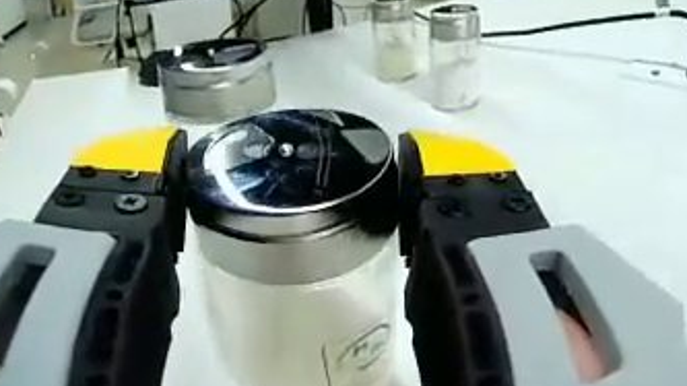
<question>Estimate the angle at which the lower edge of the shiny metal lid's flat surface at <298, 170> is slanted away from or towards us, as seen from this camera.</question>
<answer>51° towards</answer>
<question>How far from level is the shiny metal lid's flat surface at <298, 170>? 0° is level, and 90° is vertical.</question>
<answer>7°</answer>
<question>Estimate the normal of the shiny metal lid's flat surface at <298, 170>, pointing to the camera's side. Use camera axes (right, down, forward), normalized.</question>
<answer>[-0.01, -0.74, -0.67]</answer>
